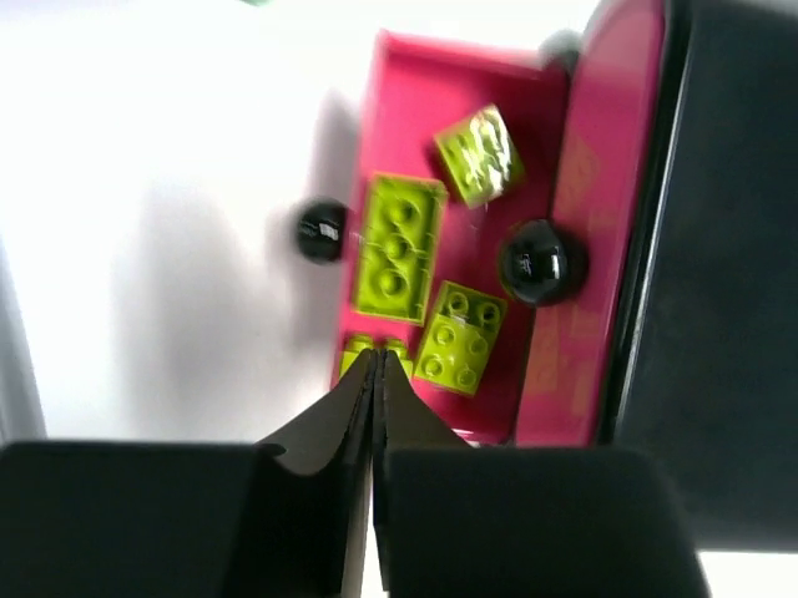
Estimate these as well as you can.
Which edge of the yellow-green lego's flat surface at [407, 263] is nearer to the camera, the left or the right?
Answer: left
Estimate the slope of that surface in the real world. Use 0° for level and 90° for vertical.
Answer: 1 deg
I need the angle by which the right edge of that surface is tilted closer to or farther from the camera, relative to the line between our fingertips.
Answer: farther by 8 deg
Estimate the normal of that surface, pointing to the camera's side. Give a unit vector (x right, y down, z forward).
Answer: [0.13, 0.11, -0.99]
